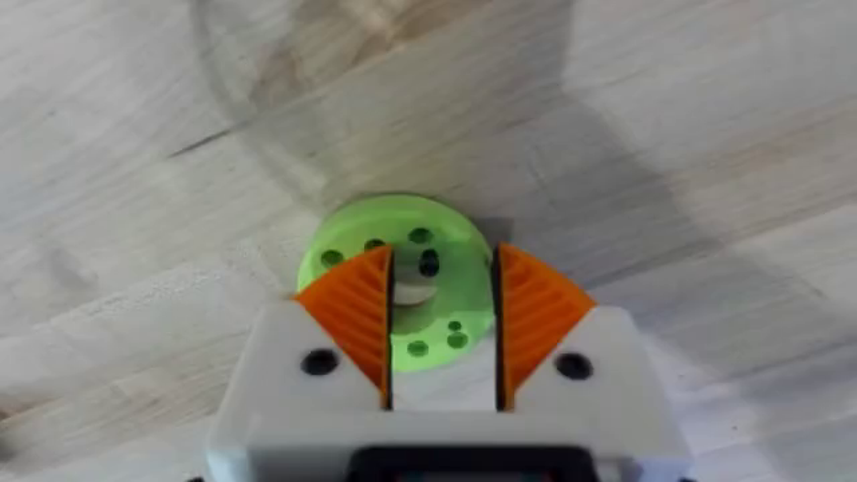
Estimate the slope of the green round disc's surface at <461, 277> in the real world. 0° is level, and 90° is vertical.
1°.
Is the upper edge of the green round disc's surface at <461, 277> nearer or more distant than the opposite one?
Nearer.
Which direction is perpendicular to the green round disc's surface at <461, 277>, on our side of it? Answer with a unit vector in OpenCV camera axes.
[-0.02, 0.51, -0.86]
